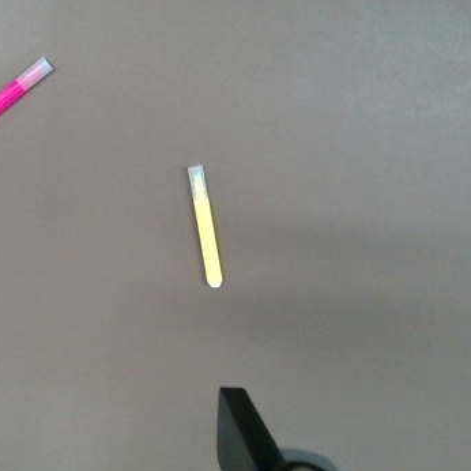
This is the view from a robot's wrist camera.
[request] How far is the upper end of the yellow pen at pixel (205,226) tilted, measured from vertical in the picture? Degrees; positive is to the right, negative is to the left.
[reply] -10
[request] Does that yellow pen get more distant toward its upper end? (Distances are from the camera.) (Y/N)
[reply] N
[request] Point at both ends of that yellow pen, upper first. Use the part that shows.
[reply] (195,165) and (216,288)
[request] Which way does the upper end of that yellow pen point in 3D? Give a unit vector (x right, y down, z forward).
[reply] x=-0.15, y=-0.95, z=-0.28
